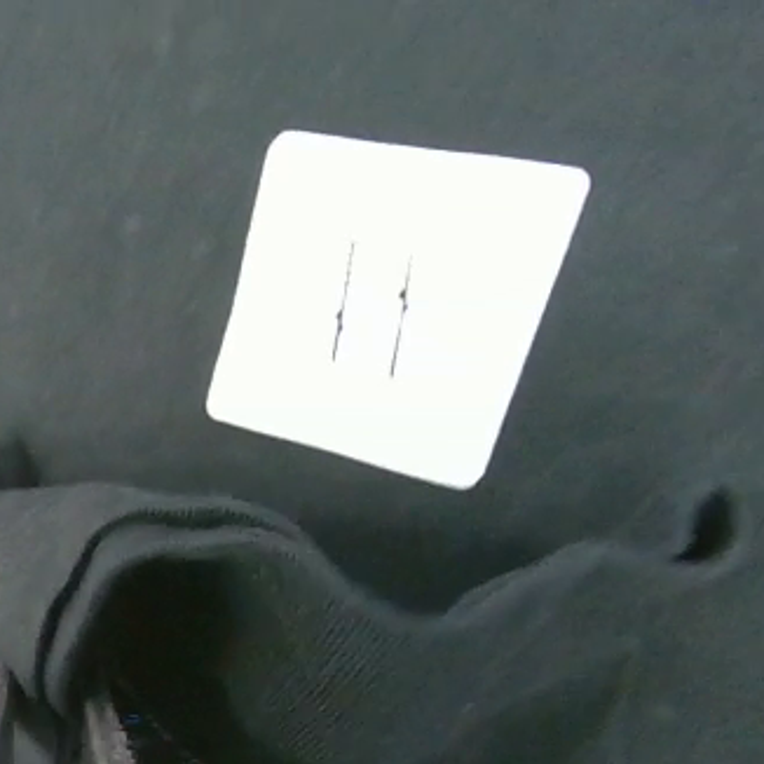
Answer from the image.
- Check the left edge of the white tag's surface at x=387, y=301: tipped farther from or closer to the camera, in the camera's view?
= Farther.
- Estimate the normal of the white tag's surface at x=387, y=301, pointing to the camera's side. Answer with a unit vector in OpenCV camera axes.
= x=-0.21, y=0.01, z=-0.98
